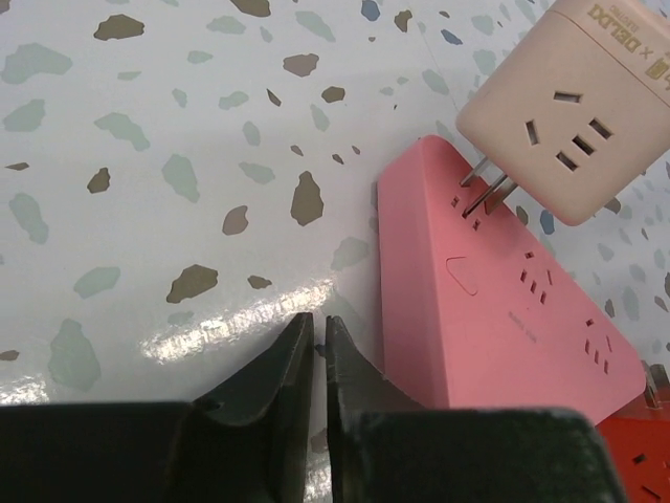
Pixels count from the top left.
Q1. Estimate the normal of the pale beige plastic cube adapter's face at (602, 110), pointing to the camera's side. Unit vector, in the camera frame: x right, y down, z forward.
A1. [-0.27, 0.31, -0.91]

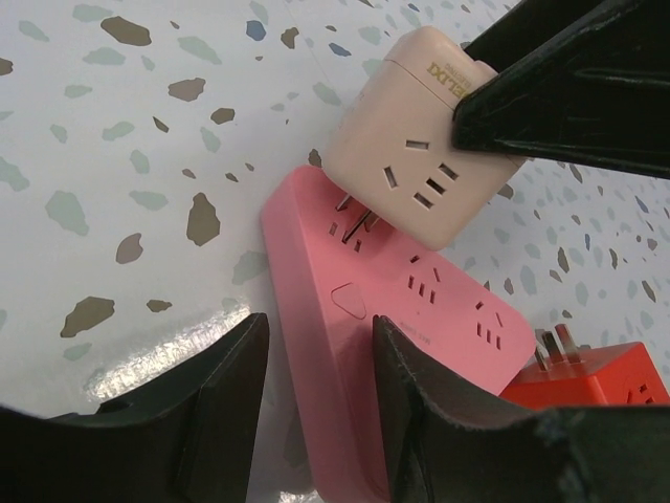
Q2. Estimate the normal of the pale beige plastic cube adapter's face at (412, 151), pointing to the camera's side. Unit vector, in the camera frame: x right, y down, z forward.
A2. [-0.10, 0.43, -0.90]

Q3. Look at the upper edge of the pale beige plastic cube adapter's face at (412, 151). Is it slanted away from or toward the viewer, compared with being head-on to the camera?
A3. Toward the viewer

